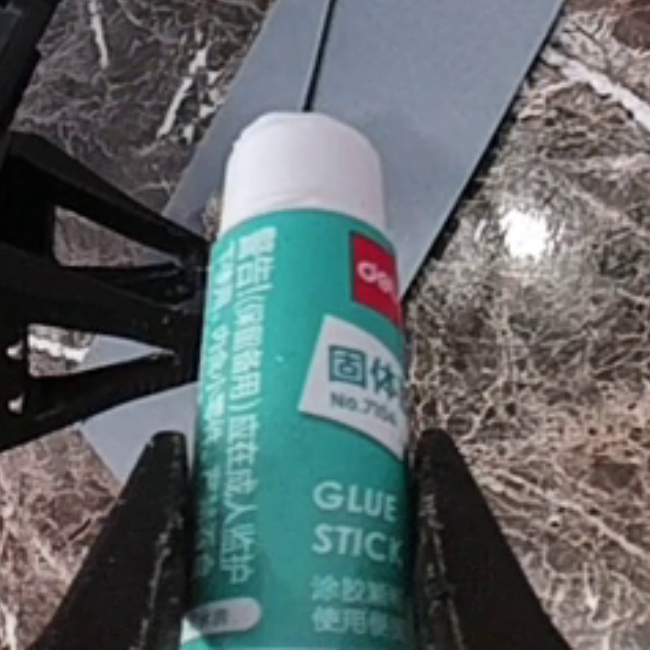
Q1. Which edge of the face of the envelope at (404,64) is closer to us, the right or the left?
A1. right

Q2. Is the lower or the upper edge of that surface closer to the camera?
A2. lower

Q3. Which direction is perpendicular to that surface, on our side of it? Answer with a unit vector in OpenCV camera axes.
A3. [-0.59, -0.12, -0.80]

